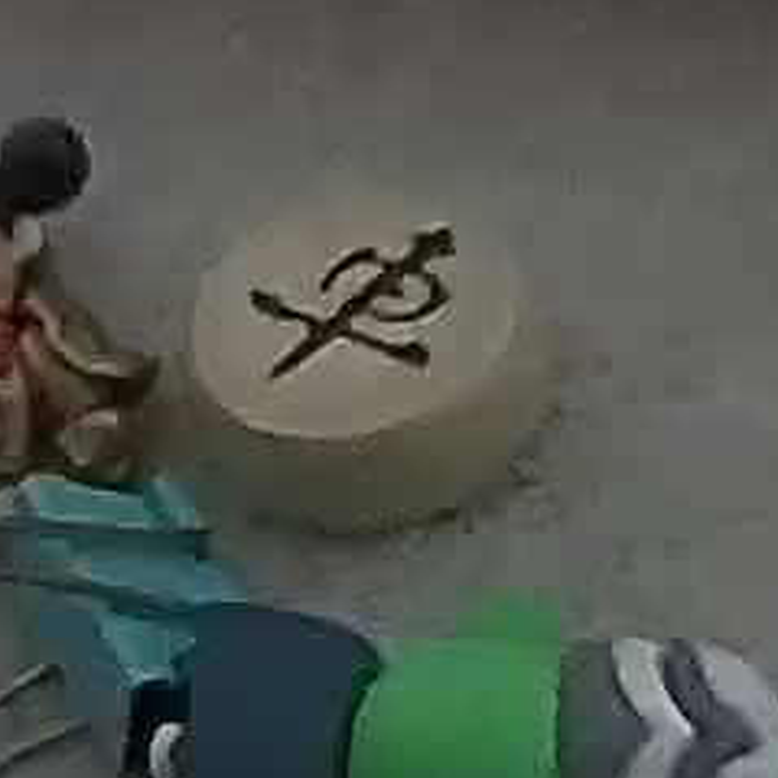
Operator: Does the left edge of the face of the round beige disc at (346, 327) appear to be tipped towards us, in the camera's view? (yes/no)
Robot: No
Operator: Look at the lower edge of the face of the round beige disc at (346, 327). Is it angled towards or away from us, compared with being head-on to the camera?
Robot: Towards us
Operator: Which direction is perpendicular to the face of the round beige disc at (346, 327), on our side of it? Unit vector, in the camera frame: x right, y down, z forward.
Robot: (-0.20, -0.63, -0.75)
